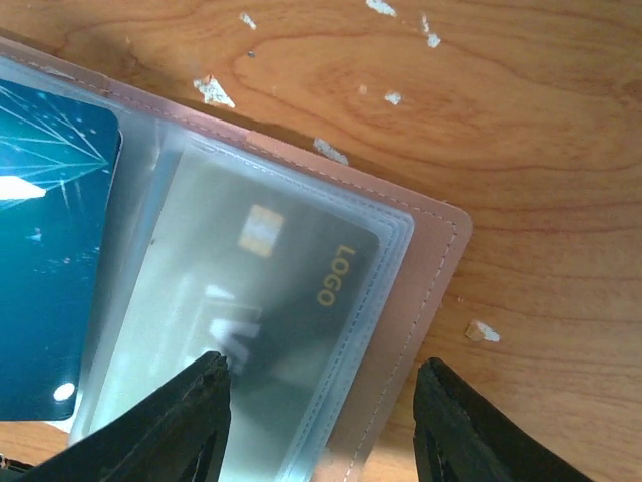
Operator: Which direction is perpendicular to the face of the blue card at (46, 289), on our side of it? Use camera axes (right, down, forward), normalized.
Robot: (0.34, 0.29, -0.89)
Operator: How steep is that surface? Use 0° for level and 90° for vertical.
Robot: 31 degrees
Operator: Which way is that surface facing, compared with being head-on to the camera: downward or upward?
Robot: Downward
